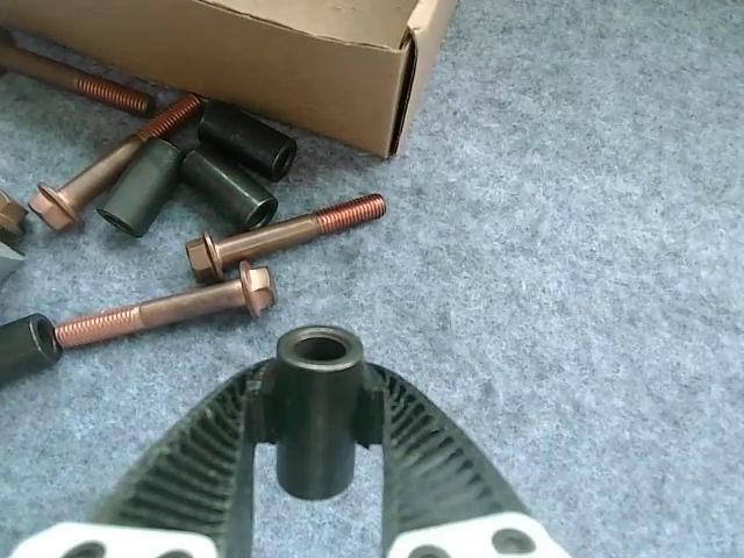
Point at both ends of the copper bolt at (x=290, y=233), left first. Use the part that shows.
(x=190, y=265) and (x=385, y=202)
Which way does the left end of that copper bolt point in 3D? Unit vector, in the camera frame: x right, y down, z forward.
(-0.90, 0.33, -0.30)
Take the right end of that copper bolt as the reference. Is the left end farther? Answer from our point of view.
Nope.
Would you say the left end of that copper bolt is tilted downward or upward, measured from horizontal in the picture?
Down.
